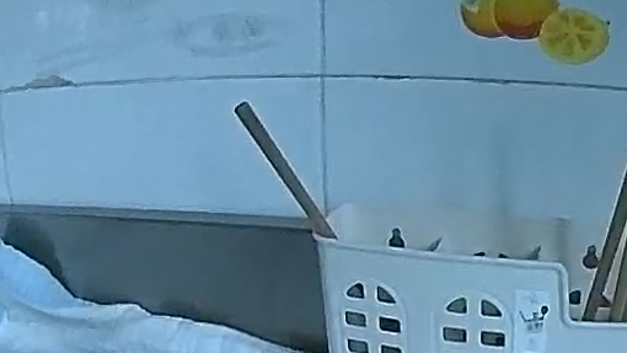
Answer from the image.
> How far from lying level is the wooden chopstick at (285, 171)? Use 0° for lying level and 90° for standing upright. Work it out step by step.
Ends: lower (332, 240); upper (239, 102)
Axis, upper to lower (right, down, forward): x=0.50, y=0.76, z=0.41
Up: x=-0.05, y=-0.97, z=-0.25
Result: 60 degrees
